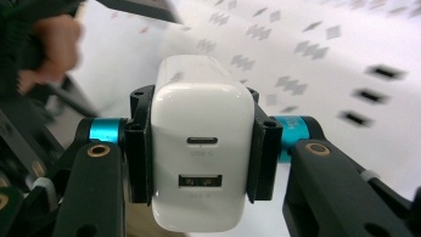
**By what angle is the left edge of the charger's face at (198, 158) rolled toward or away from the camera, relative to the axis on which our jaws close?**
away from the camera by 2°

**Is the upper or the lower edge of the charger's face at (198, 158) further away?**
the lower edge

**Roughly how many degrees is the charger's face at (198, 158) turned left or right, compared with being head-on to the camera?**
right by 6°

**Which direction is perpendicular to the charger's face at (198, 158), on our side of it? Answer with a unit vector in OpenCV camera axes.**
x=0.13, y=0.36, z=-0.92

